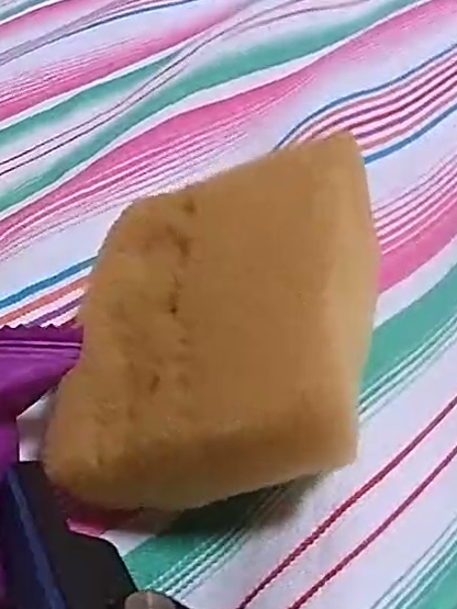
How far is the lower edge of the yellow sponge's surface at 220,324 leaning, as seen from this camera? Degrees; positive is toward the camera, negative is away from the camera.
34

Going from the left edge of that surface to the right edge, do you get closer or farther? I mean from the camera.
closer

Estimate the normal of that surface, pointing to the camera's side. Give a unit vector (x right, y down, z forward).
[-0.35, -0.54, -0.76]

